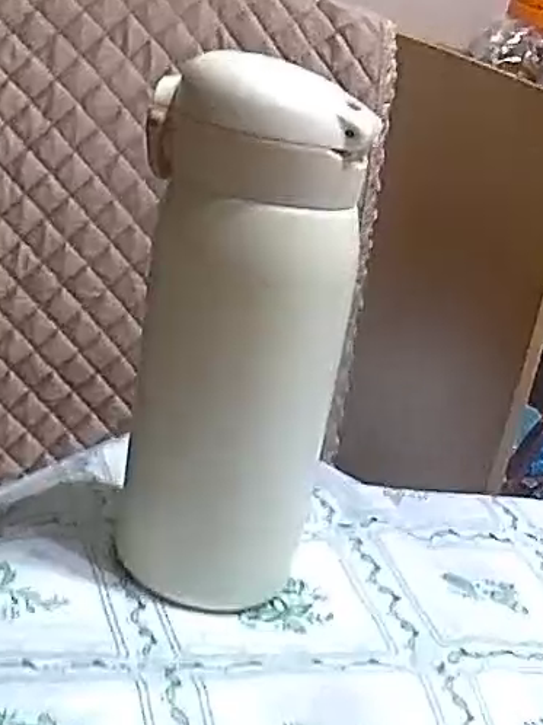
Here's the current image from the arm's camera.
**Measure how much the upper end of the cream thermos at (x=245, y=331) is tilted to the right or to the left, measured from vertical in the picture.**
8° to the right

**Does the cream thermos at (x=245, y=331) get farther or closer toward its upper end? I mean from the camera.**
closer

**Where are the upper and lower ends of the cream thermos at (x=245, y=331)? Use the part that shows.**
(x=275, y=54) and (x=199, y=610)

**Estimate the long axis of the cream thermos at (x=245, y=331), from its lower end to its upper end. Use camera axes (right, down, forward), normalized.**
(0.17, -0.92, -0.36)

